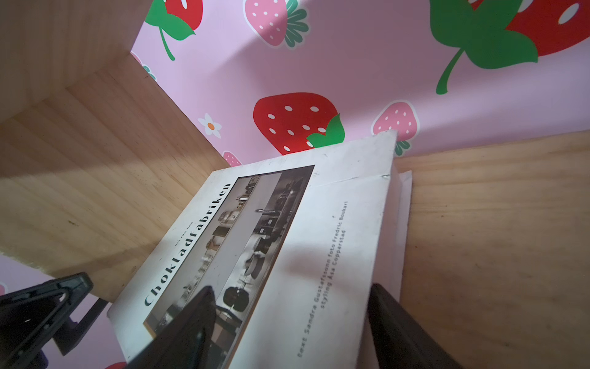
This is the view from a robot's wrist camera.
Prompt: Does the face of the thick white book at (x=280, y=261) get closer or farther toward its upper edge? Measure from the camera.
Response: farther

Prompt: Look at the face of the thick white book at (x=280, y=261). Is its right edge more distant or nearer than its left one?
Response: nearer

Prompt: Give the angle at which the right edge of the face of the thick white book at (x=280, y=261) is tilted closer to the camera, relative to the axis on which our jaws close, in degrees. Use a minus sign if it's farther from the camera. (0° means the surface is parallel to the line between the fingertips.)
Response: 30

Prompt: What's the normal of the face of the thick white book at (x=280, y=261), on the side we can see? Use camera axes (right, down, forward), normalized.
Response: (-0.49, -0.63, -0.60)

